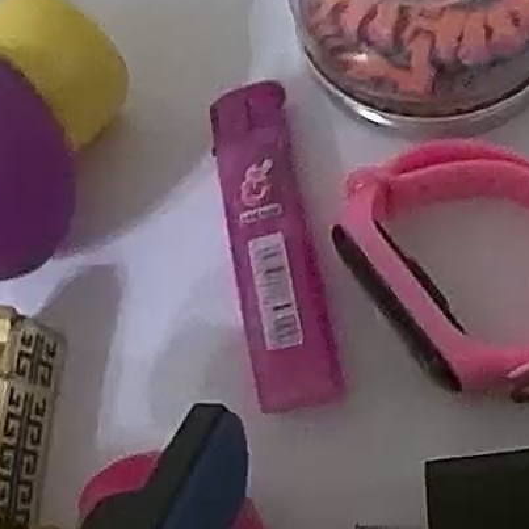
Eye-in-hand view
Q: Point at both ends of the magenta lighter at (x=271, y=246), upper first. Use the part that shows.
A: (x=242, y=84) and (x=305, y=407)
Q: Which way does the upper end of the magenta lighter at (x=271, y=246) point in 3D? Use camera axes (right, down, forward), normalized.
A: [-0.17, -0.91, 0.38]
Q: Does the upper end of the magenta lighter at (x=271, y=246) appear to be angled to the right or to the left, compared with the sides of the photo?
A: to the left
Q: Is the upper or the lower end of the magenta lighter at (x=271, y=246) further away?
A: the upper end
